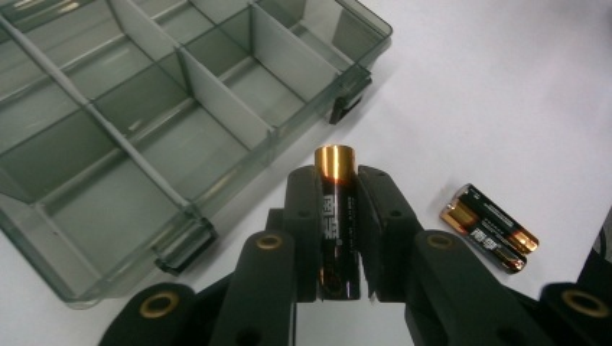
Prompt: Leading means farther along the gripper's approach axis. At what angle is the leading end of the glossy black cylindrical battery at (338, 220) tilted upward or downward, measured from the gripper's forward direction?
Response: 54 degrees upward.

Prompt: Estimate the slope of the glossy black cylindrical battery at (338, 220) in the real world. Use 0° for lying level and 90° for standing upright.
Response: 2 degrees.

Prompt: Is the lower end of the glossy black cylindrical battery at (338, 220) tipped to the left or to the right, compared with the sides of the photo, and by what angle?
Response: 1 degree to the right.

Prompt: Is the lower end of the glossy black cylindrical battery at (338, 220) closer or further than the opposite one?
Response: Closer.

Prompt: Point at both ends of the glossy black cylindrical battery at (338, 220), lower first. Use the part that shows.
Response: (339, 299) and (338, 145)

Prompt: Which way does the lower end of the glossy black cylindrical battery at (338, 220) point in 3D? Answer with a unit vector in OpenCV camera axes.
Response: x=-0.02, y=0.95, z=-0.32

